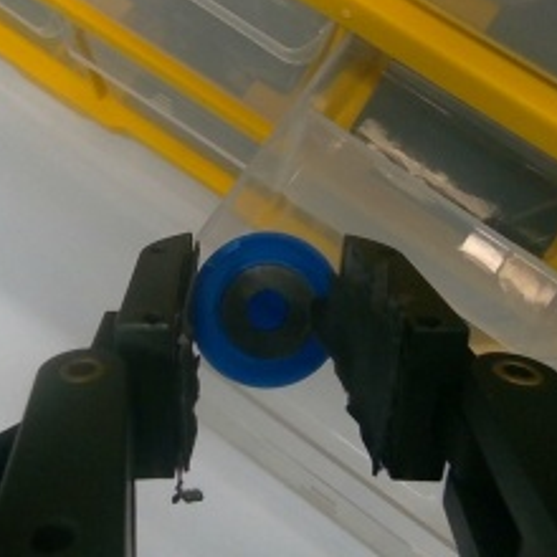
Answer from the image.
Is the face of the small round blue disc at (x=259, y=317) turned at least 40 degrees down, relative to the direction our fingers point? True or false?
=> false
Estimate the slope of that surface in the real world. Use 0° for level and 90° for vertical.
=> 11 degrees
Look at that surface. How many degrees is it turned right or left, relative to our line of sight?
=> right by 6 degrees
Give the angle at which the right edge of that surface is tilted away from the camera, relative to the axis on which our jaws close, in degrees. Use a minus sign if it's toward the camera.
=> 1
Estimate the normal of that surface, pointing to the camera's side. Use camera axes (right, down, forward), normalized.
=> [0.14, 0.05, -0.99]
